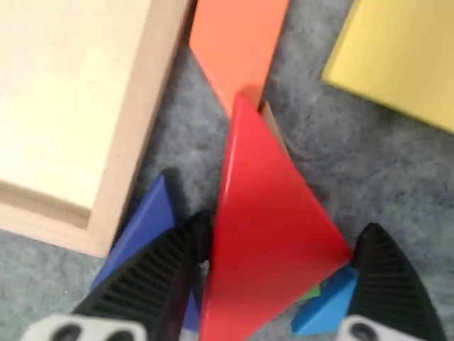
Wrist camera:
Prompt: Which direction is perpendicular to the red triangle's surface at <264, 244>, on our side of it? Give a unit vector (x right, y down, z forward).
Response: [0.15, 0.31, -0.94]

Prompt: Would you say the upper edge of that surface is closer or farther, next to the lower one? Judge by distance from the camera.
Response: closer

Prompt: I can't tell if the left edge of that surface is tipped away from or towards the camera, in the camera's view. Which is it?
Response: towards the camera

